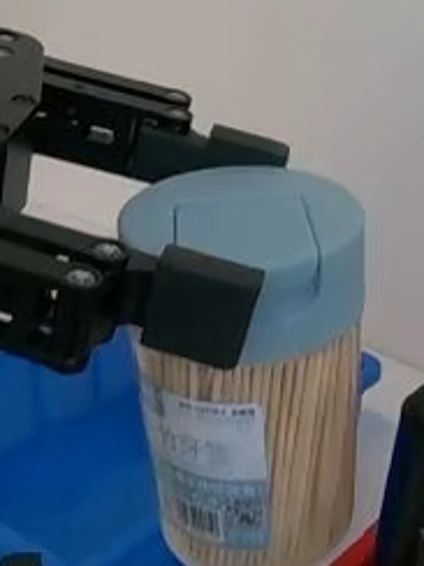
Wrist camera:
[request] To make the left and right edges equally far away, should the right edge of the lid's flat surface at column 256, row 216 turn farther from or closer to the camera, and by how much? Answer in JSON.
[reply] {"turn": "farther", "degrees": 1}
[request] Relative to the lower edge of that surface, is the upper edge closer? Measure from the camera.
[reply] No
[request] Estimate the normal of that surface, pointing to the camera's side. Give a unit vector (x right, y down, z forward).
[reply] (-0.04, -0.85, -0.52)
